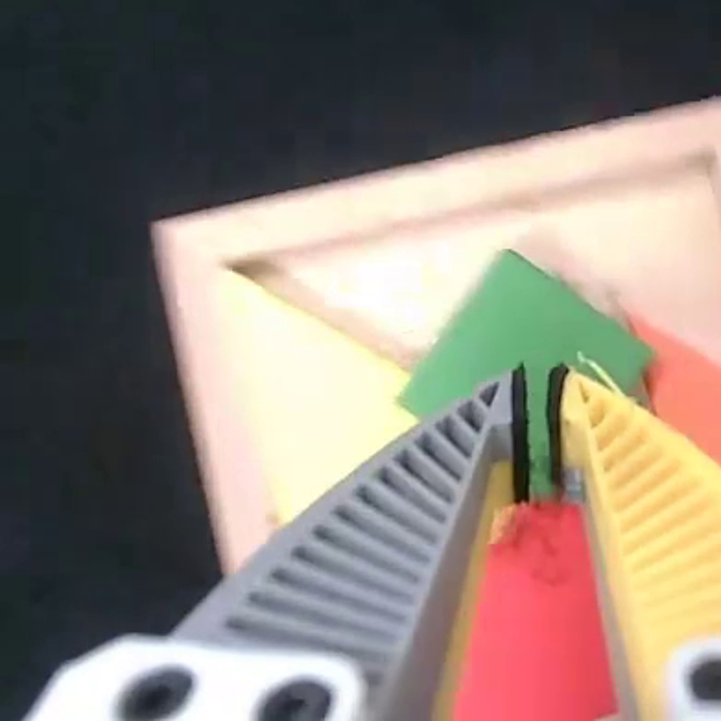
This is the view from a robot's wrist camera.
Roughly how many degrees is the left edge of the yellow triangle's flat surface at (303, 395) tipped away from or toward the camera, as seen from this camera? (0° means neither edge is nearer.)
9 deg away

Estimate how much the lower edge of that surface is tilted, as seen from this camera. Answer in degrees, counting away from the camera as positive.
-1

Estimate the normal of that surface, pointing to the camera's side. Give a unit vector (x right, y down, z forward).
(-0.09, -0.05, -1.00)

